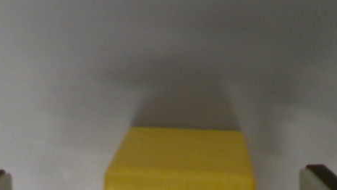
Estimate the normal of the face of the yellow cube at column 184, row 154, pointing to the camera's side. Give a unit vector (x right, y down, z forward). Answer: x=0.02, y=-0.97, z=-0.26
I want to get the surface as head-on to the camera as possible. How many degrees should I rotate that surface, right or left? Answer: Turn it 5° left
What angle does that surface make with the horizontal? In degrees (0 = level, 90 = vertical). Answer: 88°
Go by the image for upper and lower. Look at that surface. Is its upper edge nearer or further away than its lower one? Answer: Further away
